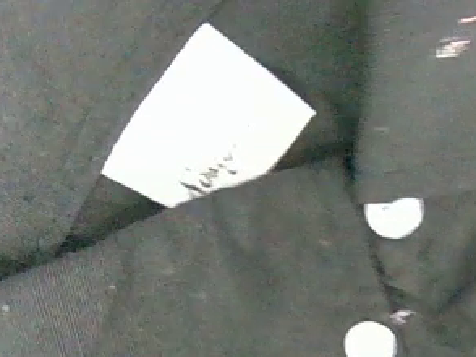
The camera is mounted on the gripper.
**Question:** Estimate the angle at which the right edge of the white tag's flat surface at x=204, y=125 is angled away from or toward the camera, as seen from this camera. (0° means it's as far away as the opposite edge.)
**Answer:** Away by 8°.

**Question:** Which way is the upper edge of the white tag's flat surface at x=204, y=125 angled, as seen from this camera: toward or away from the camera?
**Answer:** Toward.

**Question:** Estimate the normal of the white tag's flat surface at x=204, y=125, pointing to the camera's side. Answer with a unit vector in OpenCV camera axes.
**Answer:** x=0.18, y=0.40, z=-0.90

